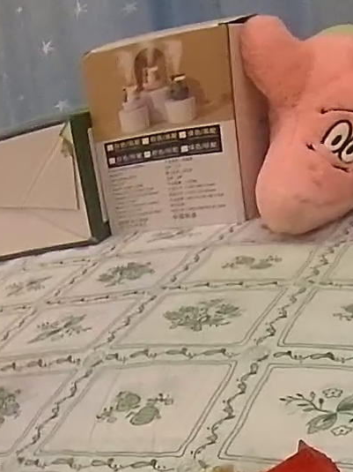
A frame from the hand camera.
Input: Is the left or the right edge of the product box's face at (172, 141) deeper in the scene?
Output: The left edge.
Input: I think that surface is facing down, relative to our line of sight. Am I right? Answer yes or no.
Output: Yes.
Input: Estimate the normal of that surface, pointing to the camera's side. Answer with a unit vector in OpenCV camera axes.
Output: (-0.40, 0.31, -0.86)
